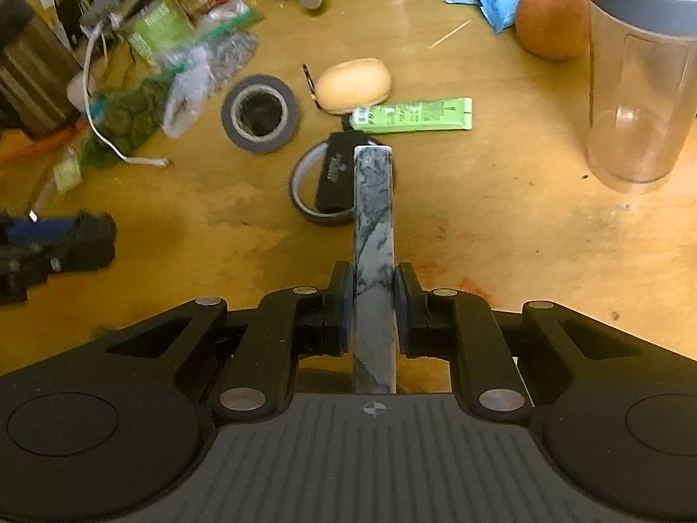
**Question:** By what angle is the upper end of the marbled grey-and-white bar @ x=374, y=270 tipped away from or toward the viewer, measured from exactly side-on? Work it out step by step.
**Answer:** Ends: upper x=371, y=146; lower x=377, y=393
Axis, lower to upper (right, down, forward): (0.00, -0.93, 0.36)
Result: 22 degrees away

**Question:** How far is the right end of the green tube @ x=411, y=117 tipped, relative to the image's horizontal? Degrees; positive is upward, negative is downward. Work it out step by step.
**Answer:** Ends: right x=472, y=112; left x=351, y=123
Result: 5

